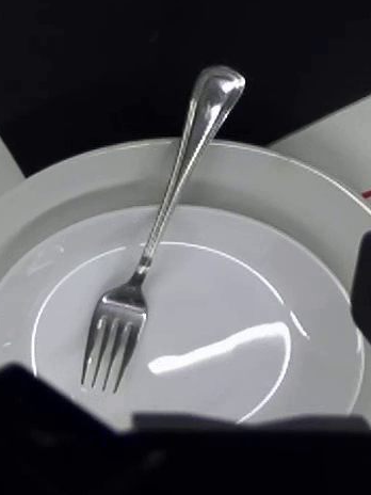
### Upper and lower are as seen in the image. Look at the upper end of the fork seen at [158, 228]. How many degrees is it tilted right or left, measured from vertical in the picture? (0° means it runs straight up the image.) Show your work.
Ends: upper [226, 66]; lower [90, 389]
Result: 23° right

